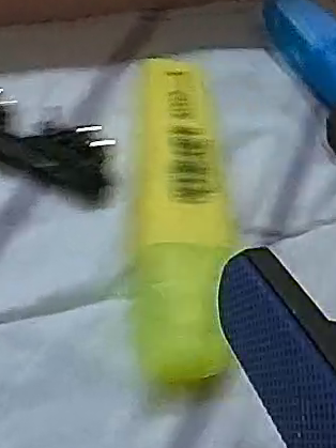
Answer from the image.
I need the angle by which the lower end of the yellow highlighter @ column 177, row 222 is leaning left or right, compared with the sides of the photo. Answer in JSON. {"direction": "none", "degrees": 0}
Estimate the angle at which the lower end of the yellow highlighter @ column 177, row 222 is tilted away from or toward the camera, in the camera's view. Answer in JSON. {"direction": "toward", "degrees": 39}
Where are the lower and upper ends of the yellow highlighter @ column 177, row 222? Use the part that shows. column 172, row 387 and column 172, row 57
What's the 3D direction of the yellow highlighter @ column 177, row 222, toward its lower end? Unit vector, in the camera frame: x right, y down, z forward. (0.01, 0.80, -0.60)
